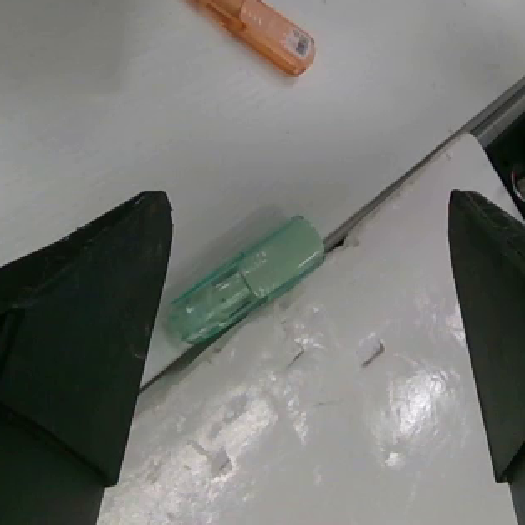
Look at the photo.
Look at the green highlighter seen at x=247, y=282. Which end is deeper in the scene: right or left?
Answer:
Right
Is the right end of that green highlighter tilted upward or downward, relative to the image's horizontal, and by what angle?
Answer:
34 deg up
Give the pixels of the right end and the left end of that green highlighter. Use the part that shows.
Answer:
x=318, y=233 and x=172, y=333
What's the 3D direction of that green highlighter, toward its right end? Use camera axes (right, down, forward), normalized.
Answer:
(0.72, -0.47, 0.51)
